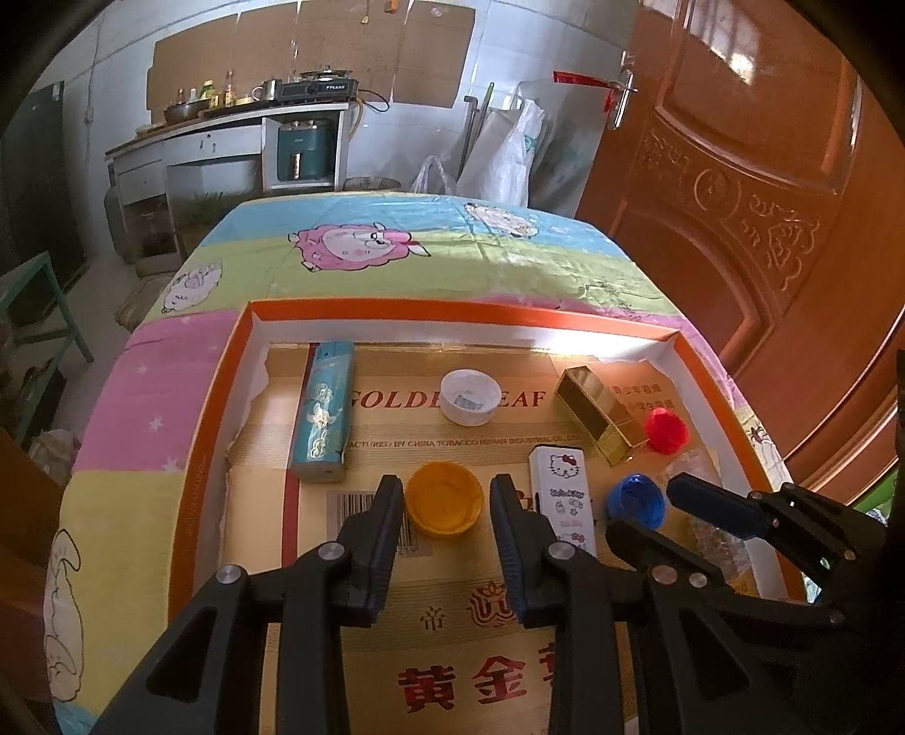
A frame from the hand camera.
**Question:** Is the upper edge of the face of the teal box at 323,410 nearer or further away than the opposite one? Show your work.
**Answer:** Normal (right, down, forward): (0.07, -0.75, -0.65)
Result: Further away.

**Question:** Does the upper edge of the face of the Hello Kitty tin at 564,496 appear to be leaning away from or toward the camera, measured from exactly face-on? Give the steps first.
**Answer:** Normal (right, down, forward): (0.20, -0.66, -0.73)
Result: Away.

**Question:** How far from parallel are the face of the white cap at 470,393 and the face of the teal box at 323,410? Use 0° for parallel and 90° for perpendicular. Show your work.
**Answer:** Normal (right, down, forward): (0.18, -0.69, -0.70)
Other normal: (0.07, -0.75, -0.65)
Result: 8°.

